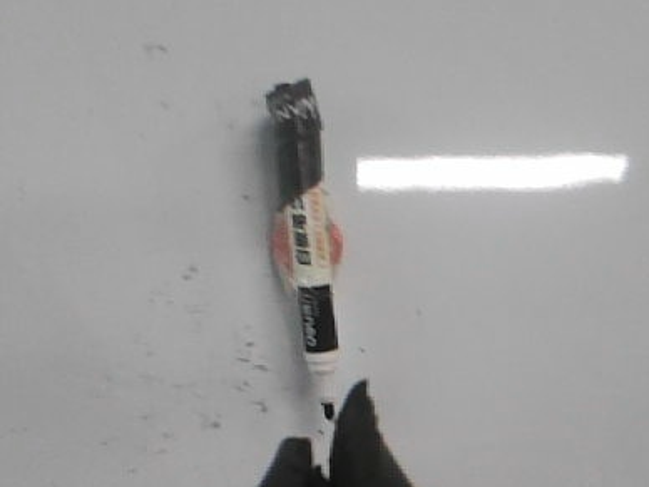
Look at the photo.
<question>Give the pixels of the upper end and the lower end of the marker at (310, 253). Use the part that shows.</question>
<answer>(291, 80) and (328, 419)</answer>
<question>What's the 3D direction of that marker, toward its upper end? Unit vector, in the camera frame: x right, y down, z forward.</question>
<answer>x=-0.10, y=-0.99, z=-0.12</answer>
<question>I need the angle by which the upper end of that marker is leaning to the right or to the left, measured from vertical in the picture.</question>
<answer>6° left</answer>
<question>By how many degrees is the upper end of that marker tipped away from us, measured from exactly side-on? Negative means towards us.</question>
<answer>-8</answer>
